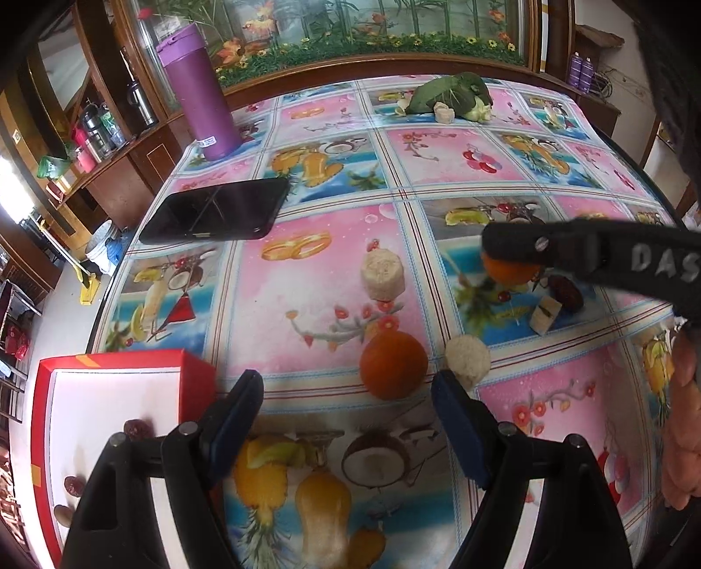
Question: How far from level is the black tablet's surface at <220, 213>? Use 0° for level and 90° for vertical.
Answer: 4 degrees

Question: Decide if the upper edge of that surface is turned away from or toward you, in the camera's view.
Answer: Away

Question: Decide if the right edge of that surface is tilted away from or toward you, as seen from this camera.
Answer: Toward

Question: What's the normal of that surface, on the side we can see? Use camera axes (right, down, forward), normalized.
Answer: x=-0.08, y=-0.53, z=-0.84

